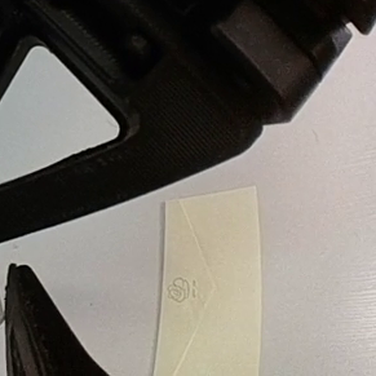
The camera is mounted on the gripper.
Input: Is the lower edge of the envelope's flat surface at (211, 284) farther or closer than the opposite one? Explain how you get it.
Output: Normal (right, down, forward): x=-0.25, y=-0.38, z=-0.89
Result: Closer.
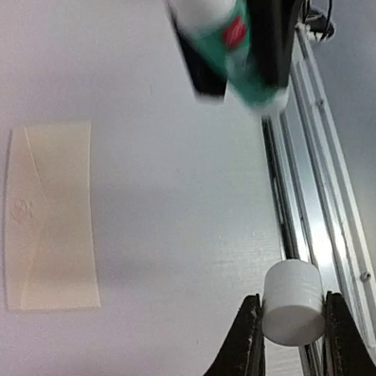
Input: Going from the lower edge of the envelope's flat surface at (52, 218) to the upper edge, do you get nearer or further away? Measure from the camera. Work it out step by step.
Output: Normal (right, down, forward): x=0.03, y=-0.36, z=-0.93
Result: Further away.
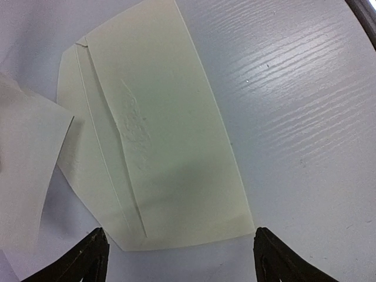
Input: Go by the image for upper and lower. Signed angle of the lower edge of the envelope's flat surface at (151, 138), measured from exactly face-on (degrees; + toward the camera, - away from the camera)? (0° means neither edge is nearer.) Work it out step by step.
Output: Normal (right, down, forward): x=-0.23, y=0.08, z=-0.97
Result: -4
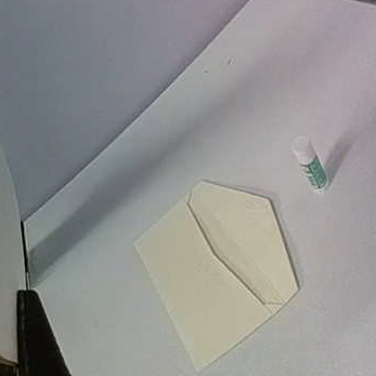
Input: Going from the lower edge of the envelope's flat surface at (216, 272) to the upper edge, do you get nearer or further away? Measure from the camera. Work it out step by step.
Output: Normal (right, down, forward): x=-0.51, y=-0.52, z=-0.69
Result: Further away.
